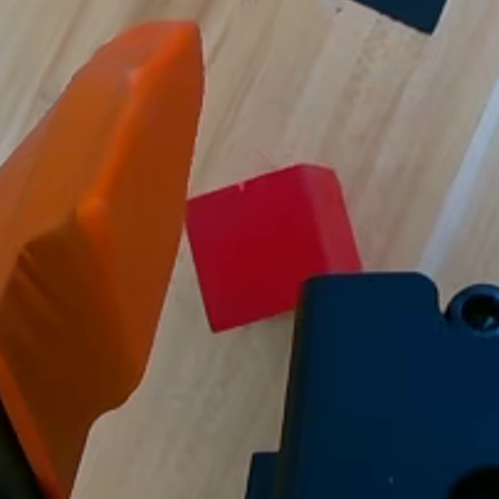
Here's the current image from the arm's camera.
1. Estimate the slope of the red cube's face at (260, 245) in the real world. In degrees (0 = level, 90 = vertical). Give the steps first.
Normal (right, down, forward): x=-0.36, y=0.09, z=-0.93
Up: x=-0.32, y=0.02, z=-0.95
Result: 4 degrees
